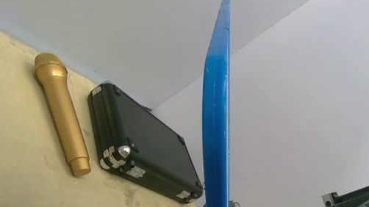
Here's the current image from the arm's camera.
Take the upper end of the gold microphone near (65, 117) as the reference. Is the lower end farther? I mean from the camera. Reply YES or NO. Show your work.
Ends: lower (82, 175); upper (45, 53)
Axis, upper to lower (right, down, forward): x=0.34, y=0.80, z=-0.50
Result: NO

